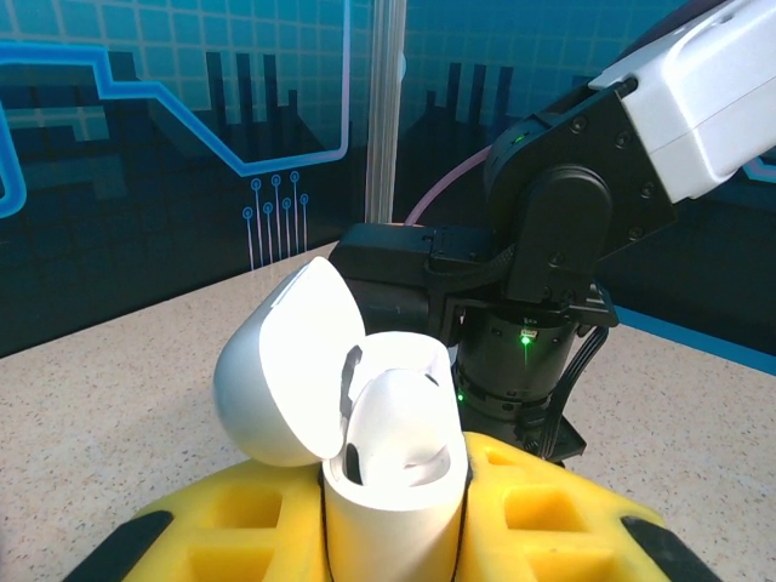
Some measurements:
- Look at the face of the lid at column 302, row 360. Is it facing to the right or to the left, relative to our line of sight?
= right
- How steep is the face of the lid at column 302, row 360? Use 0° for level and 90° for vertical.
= 59 degrees
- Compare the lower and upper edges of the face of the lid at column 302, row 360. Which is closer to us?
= the lower edge
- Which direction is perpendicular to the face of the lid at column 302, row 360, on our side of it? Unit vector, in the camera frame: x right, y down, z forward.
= [0.88, -0.43, -0.19]
